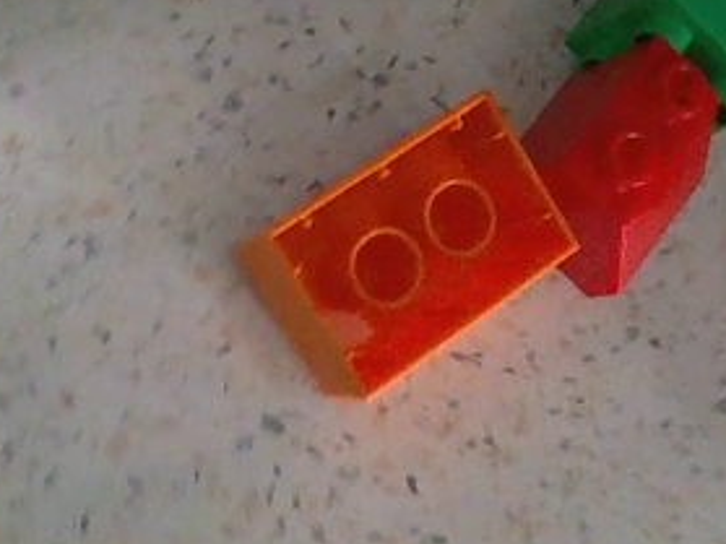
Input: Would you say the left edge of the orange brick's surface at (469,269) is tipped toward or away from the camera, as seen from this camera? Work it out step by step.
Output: Normal (right, down, forward): [0.33, -0.20, -0.92]
Result: toward
